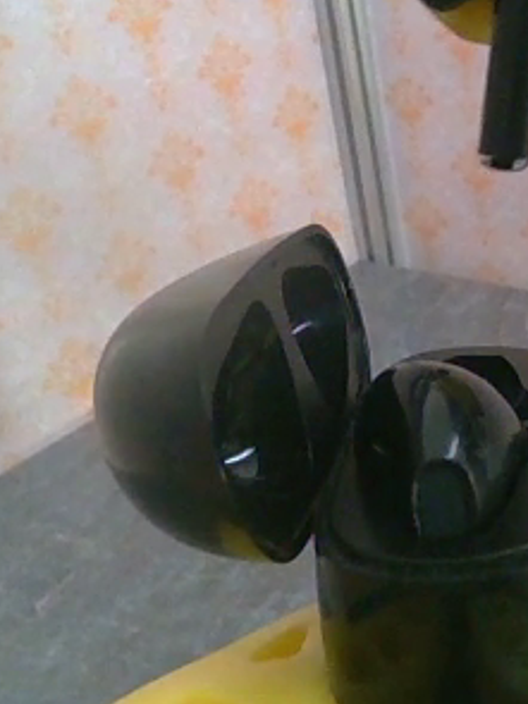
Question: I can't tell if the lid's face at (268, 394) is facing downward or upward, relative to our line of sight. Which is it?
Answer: Up

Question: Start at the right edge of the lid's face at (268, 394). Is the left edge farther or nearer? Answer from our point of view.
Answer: Nearer

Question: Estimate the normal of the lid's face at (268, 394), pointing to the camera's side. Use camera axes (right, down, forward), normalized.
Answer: (0.83, -0.29, -0.48)

